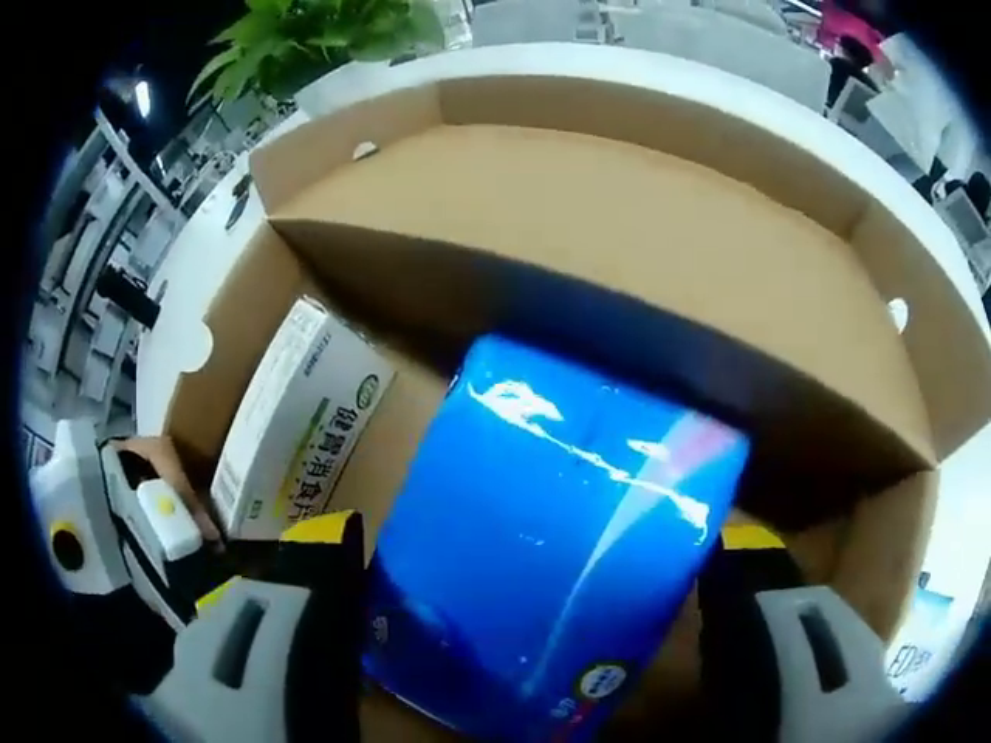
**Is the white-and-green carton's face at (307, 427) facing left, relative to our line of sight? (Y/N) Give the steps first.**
Normal (right, down, forward): (0.85, 0.37, -0.37)
Result: N

